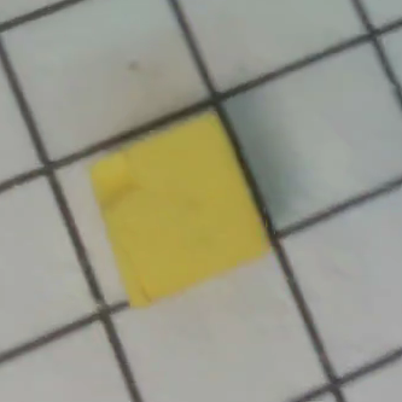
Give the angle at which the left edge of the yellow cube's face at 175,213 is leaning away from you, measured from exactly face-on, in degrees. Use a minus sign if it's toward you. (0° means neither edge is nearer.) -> 3
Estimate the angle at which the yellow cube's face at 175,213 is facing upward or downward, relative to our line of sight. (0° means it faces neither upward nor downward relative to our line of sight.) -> Upward by 1 degree.
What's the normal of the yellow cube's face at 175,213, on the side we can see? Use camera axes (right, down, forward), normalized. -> (-0.02, -0.02, -1.00)
